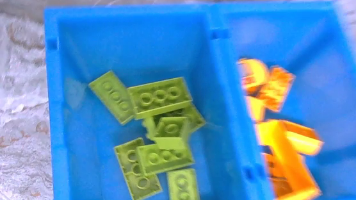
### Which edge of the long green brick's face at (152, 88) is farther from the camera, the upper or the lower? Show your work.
Normal (right, down, forward): [0.27, -0.26, -0.93]
Result: The upper edge.

